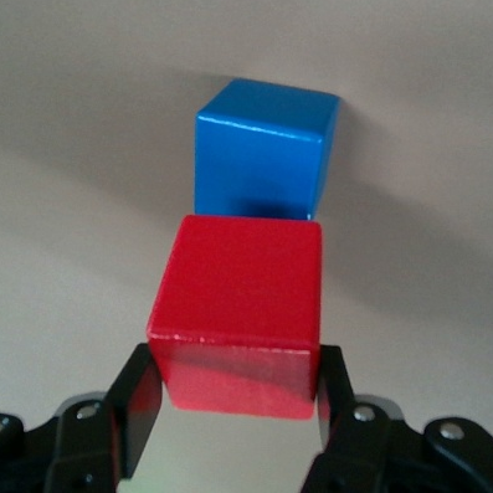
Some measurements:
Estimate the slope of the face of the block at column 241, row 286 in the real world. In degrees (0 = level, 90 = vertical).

80°

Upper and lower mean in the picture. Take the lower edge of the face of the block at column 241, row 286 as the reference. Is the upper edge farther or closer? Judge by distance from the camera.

Farther

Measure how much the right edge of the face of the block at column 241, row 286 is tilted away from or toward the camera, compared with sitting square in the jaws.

0°

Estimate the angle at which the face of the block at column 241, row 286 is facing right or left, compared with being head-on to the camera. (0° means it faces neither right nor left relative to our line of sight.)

Left by 4°

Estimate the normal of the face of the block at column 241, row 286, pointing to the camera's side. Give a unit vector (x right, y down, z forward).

(-0.04, -0.69, -0.72)

